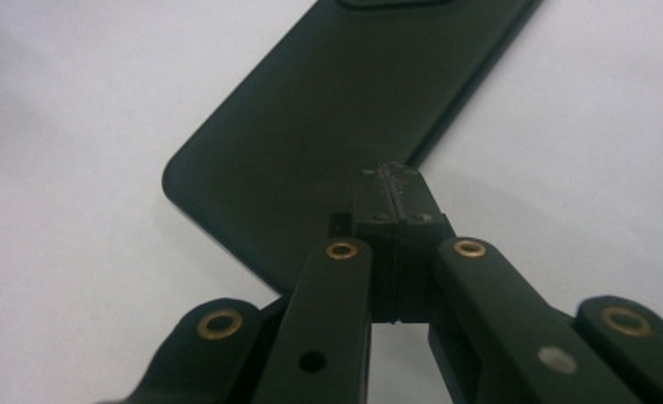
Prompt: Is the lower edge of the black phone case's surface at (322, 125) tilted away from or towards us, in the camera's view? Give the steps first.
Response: Normal (right, down, forward): [-0.23, -0.35, -0.91]
Result: towards us

